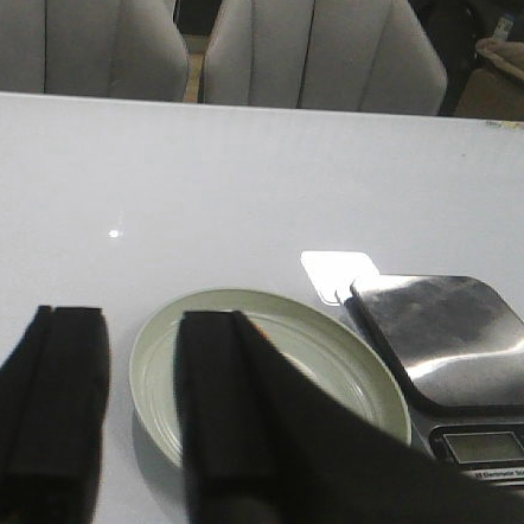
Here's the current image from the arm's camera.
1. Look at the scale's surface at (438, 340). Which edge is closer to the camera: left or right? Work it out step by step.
Normal (right, down, forward): [0.24, -0.77, -0.59]
Result: left
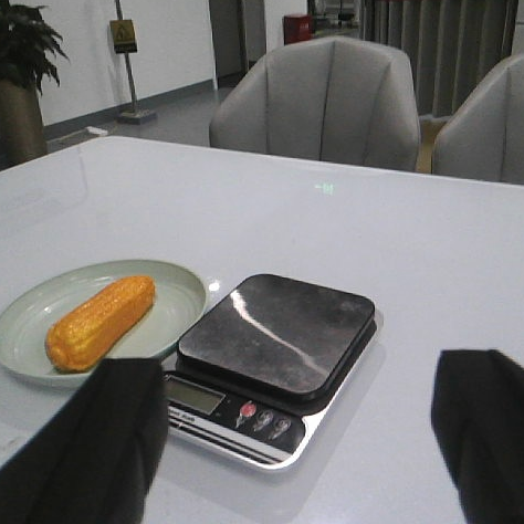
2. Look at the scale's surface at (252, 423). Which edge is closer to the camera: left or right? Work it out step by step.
Normal (right, down, forward): [-0.15, -0.82, -0.55]
Result: right
